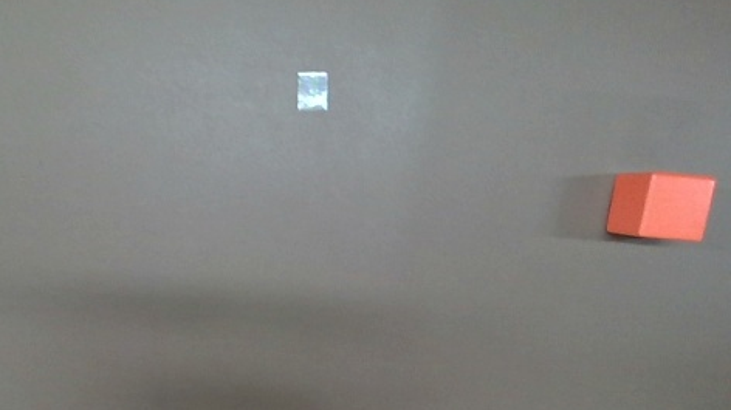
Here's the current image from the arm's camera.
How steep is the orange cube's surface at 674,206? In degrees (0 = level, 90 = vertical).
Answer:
1 degree.
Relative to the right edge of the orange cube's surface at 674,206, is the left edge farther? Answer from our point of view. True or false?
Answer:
False.
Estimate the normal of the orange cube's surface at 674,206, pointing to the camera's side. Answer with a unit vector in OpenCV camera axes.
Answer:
(0.16, 0.07, -0.98)
